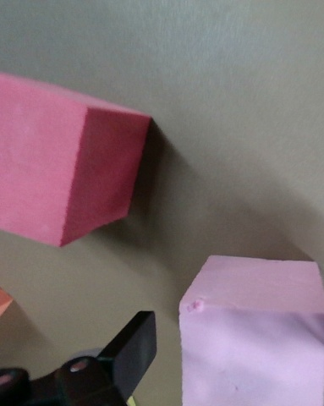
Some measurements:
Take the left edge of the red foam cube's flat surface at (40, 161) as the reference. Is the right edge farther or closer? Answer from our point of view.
Closer
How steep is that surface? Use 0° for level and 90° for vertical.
1 degree
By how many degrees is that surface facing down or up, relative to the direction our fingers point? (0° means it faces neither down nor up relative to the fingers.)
6 degrees down
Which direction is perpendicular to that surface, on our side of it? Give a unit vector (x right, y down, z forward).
(-0.34, 0.18, -0.92)
